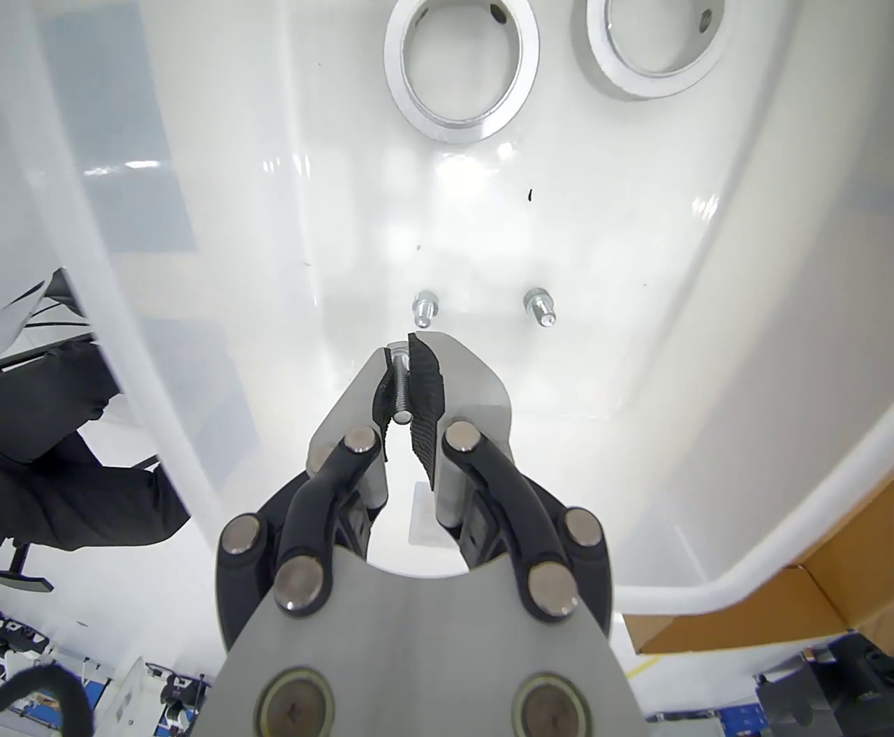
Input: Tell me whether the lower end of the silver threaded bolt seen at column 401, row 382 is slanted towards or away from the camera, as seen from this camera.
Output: Towards the camera.
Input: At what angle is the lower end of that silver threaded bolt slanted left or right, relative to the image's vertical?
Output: 4° right.
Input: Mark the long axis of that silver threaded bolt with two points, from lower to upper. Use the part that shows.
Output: column 404, row 424 and column 399, row 341
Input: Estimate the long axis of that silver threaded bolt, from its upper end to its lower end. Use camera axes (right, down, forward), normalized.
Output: x=0.09, y=0.97, z=-0.21
